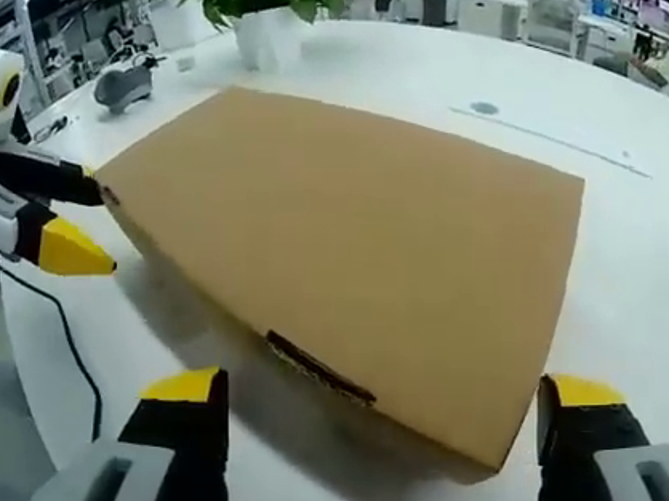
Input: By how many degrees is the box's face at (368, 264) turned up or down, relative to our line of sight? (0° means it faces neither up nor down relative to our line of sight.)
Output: Up by 40 degrees.
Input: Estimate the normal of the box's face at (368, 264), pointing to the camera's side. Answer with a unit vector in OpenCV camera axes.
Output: [-0.12, -0.67, -0.73]
